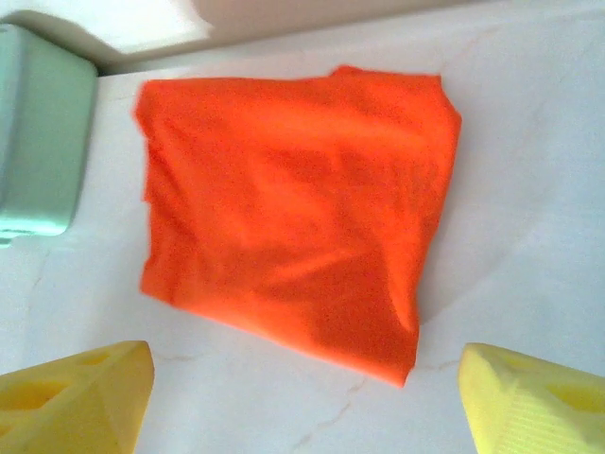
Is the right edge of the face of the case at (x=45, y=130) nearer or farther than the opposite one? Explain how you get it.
Normal (right, down, forward): (0.82, 0.11, -0.56)
Result: farther
